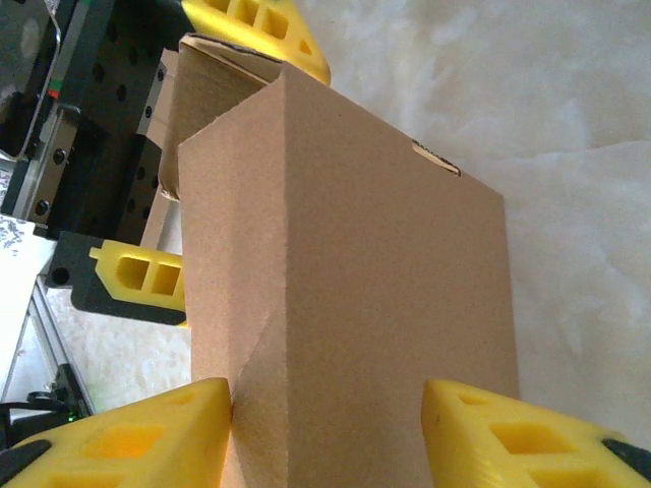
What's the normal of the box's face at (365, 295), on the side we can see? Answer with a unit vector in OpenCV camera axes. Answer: (0.74, -0.11, -0.66)
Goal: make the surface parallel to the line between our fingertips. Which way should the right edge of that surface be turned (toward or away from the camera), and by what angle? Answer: Turn it toward the camera by 48 deg.
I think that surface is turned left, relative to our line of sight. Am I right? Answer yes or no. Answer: No.
